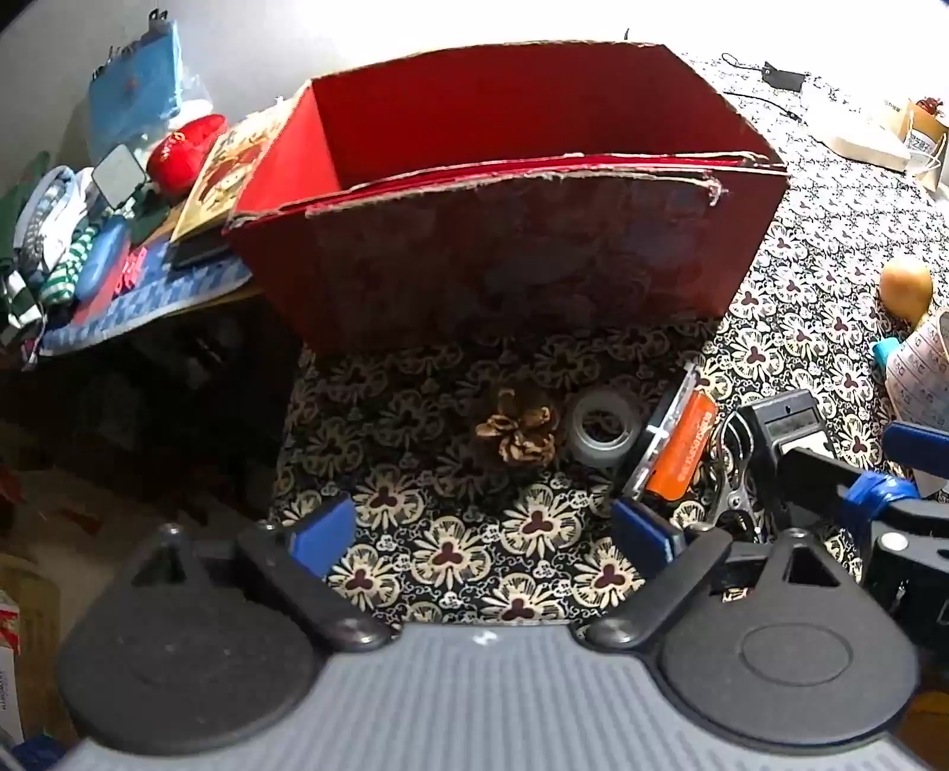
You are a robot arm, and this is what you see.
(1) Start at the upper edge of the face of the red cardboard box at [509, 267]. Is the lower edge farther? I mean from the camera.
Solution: Yes
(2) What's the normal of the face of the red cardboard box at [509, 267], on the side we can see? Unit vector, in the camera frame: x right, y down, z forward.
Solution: (0.05, 0.89, -0.45)
